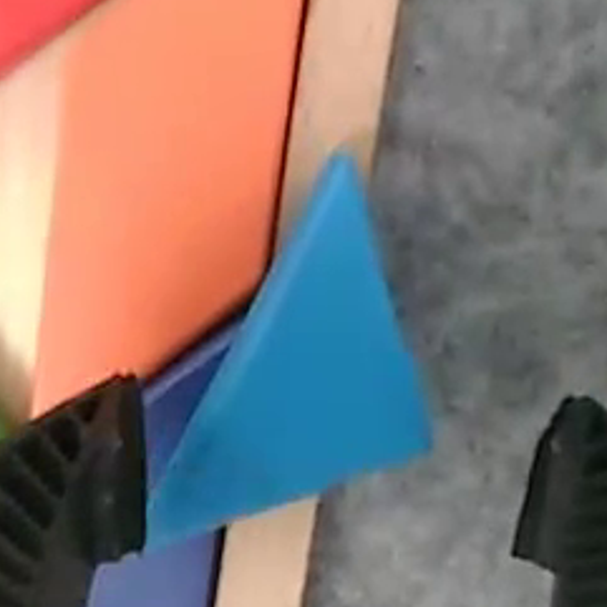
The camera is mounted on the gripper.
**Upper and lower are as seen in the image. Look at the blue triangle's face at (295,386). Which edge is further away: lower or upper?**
lower

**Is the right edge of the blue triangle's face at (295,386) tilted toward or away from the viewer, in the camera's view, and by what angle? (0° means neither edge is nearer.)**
5 deg away

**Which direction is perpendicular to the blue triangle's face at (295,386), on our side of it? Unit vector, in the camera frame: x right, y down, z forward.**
[0.10, 0.18, -0.98]

